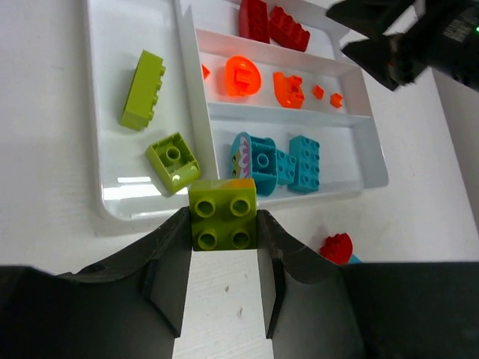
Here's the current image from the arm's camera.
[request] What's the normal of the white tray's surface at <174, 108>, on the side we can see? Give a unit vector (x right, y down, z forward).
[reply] x=0.50, y=-0.22, z=-0.84
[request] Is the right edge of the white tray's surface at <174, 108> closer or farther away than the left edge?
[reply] farther away
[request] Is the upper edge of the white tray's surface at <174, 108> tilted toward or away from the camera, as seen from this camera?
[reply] away
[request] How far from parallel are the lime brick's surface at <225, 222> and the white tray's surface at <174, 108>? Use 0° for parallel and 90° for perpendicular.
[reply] 37 degrees
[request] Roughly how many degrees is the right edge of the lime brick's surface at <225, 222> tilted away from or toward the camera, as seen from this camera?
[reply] 3 degrees toward
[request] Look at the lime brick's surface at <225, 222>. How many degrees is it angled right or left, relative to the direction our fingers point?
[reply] 0 degrees
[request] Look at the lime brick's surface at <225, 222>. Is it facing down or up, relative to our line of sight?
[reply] down
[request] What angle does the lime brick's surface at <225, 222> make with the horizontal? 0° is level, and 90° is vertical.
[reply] 37 degrees
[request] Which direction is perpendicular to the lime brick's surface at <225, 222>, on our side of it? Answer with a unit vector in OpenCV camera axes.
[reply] x=0.00, y=0.14, z=-0.99
